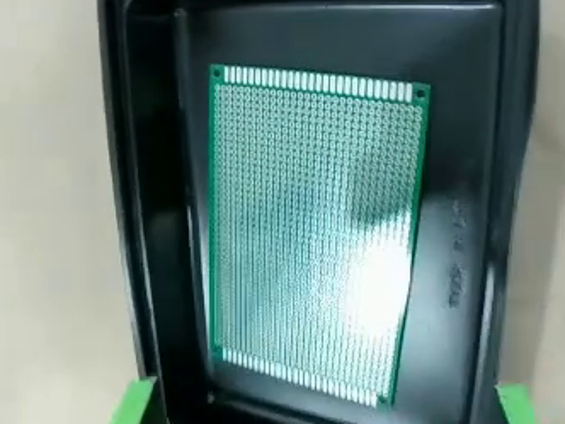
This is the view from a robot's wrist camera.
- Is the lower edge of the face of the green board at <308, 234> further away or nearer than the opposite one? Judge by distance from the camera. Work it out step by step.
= Normal (right, down, forward): [-0.45, 0.28, -0.85]
Result: further away
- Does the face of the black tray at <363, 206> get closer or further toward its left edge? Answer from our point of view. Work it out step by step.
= Normal (right, down, forward): [-0.46, 0.28, -0.84]
Result: further
